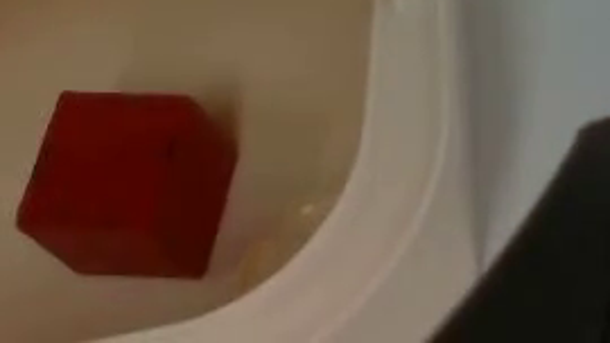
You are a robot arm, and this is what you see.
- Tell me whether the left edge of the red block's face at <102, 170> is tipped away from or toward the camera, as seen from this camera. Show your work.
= Normal (right, down, forward): (-0.27, -0.39, -0.88)
Result: Away from the camera
